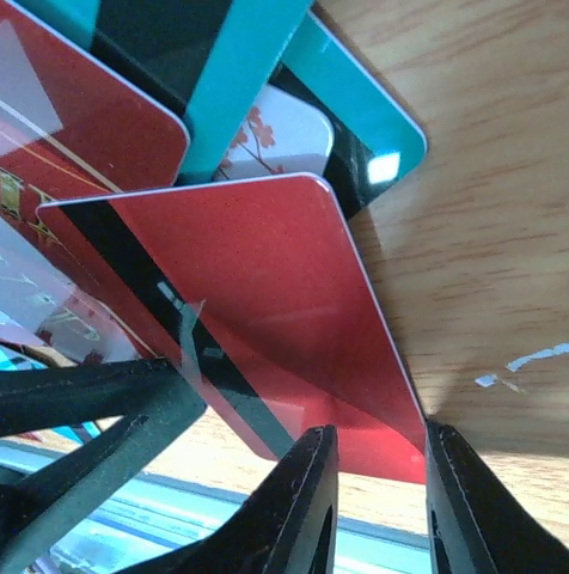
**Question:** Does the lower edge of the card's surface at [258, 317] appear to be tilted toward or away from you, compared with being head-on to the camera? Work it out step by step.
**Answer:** Normal (right, down, forward): x=-0.39, y=0.70, z=-0.60
Result: away from me

